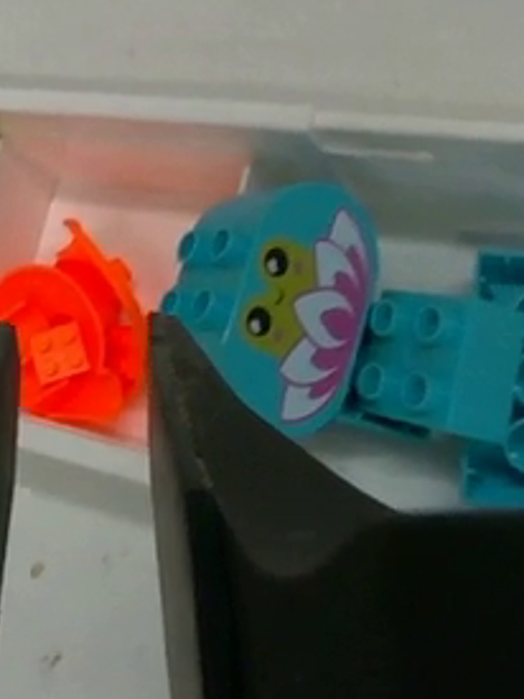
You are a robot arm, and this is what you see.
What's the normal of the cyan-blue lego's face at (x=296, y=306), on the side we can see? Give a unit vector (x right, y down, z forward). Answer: [0.58, 0.02, -0.82]
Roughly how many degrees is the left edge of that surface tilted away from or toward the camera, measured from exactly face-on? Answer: toward by 37°
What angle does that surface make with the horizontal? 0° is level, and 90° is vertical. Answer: 55°
